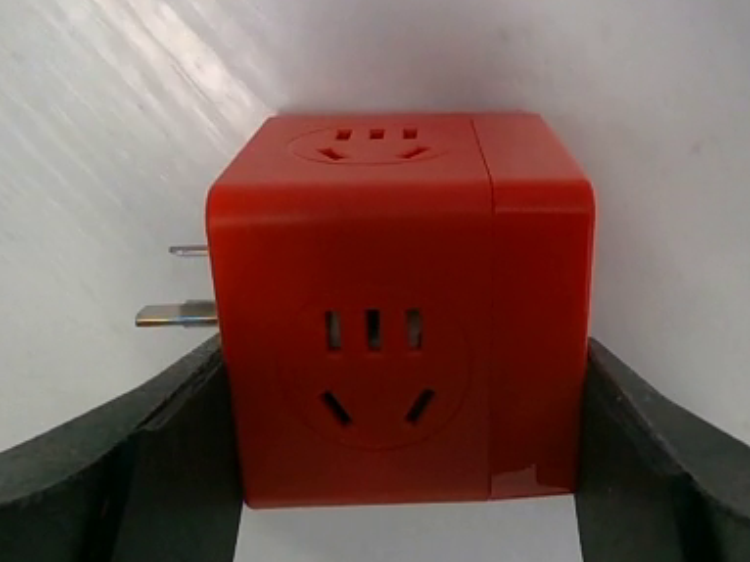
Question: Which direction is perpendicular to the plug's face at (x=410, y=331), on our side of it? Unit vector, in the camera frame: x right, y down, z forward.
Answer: (-0.01, 0.39, -0.92)

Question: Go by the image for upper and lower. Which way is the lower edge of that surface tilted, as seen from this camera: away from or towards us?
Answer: away

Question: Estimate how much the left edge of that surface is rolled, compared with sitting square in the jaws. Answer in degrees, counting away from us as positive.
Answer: -5

